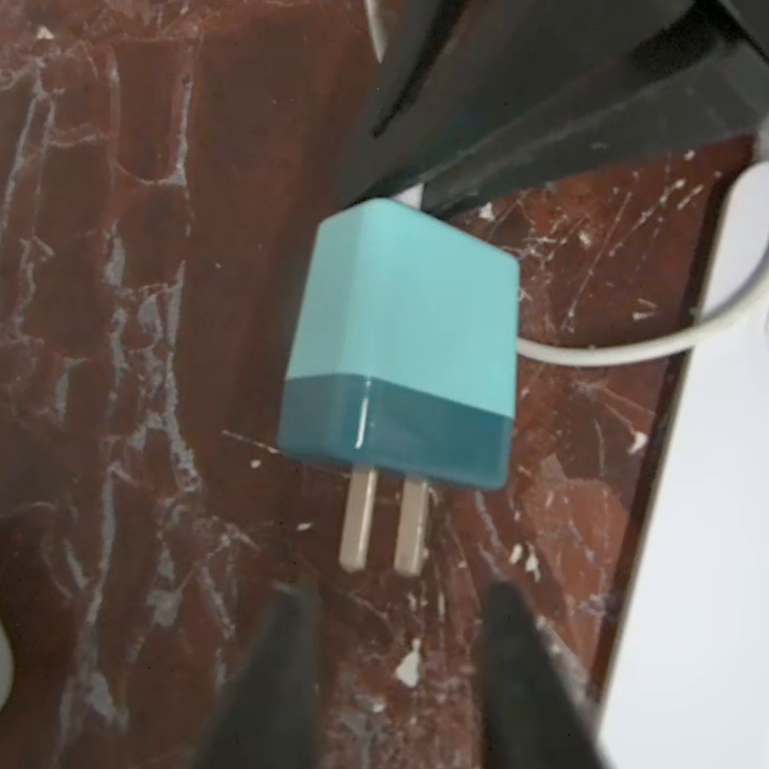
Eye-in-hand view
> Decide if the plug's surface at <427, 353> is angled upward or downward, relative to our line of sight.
upward
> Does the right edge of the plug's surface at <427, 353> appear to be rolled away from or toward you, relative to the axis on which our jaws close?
away from me
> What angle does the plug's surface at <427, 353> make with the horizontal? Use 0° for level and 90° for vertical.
47 degrees
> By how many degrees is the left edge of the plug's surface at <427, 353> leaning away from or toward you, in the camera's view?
37 degrees toward me
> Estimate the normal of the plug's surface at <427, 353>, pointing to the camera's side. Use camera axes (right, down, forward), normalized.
x=0.54, y=-0.12, z=-0.83
